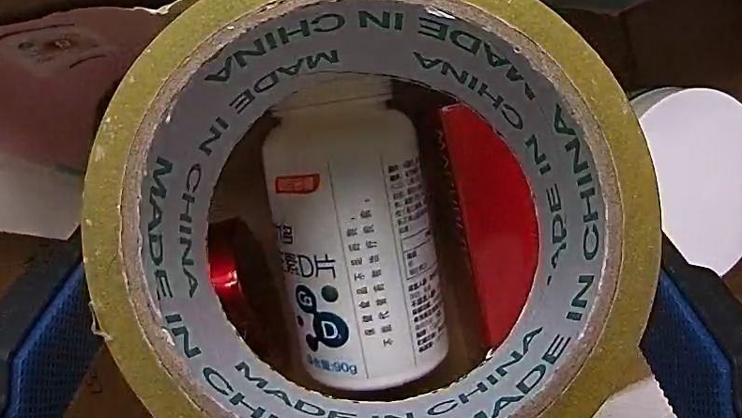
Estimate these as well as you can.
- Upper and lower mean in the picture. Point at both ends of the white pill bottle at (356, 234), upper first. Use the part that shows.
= (328, 78) and (387, 389)
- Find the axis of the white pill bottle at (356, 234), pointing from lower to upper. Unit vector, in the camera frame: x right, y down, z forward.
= (-0.18, -0.98, -0.12)
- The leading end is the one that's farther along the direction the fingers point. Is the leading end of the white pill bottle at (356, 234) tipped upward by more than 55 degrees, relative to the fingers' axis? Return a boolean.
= True
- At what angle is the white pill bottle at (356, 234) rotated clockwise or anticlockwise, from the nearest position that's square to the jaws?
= 11 degrees anticlockwise.
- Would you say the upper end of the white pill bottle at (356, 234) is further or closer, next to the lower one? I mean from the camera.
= Closer.
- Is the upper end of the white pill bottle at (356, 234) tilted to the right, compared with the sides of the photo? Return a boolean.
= False
